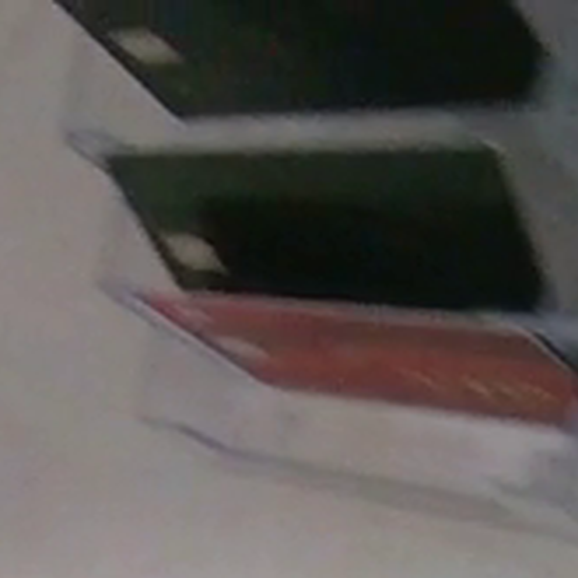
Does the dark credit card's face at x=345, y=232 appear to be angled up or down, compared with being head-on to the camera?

Down

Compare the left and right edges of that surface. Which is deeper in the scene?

Left

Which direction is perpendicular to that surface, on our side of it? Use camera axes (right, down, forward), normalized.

x=-0.52, y=0.72, z=-0.46

